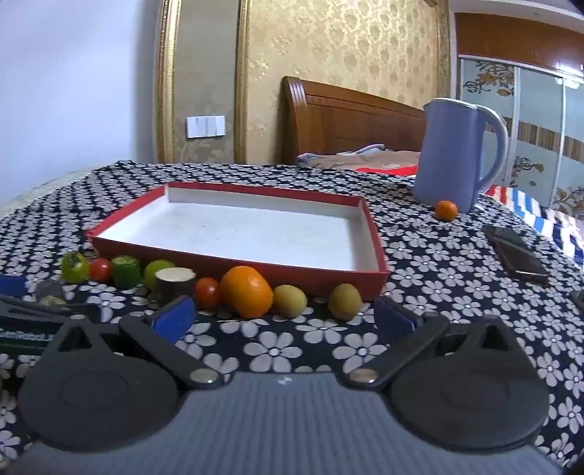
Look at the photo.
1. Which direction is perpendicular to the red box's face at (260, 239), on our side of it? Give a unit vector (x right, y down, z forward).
[0.05, -0.87, -0.49]
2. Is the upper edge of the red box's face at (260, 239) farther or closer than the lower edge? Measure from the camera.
farther
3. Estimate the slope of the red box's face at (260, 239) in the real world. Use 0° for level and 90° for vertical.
3°
